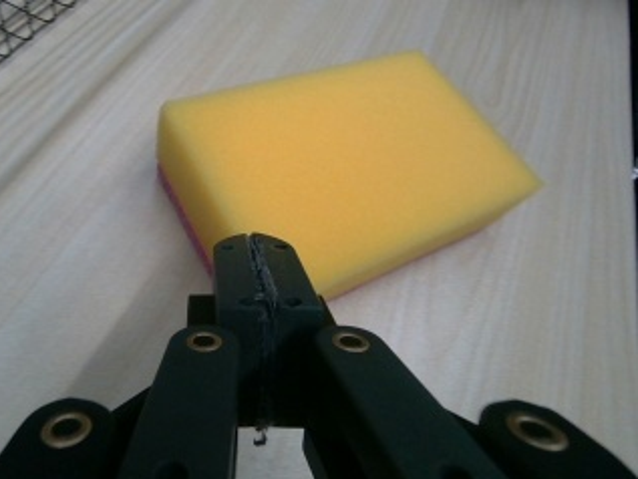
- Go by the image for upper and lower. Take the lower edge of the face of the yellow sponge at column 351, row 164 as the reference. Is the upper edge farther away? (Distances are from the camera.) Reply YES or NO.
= YES
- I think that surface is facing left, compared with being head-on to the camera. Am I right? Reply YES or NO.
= NO
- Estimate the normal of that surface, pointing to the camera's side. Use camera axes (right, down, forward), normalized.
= (0.38, -0.45, -0.81)
